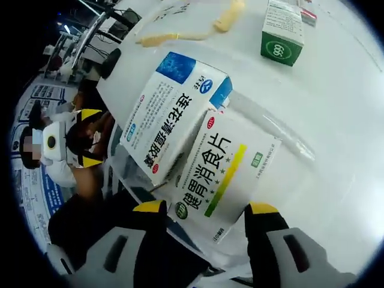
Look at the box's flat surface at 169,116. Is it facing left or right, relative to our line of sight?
Left.
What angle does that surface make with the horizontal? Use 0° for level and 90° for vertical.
1 degree.
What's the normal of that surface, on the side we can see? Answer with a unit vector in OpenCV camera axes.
[-0.40, 0.04, -0.92]
